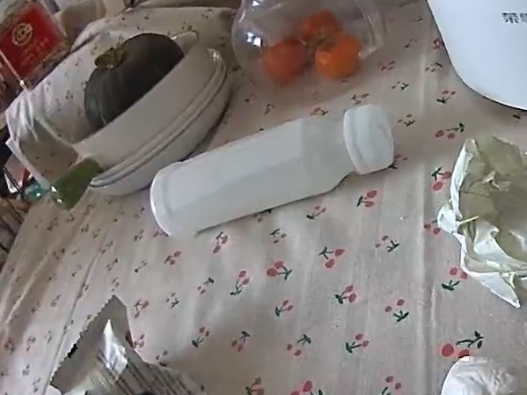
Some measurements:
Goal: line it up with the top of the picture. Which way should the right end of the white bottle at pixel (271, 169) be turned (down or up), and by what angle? turn it 19° down
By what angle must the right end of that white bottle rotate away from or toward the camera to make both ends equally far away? turn it 29° away from the camera
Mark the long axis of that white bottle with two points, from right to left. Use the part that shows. (392, 131) and (153, 215)
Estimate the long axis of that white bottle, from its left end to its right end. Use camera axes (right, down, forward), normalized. x=0.83, y=-0.26, z=-0.49
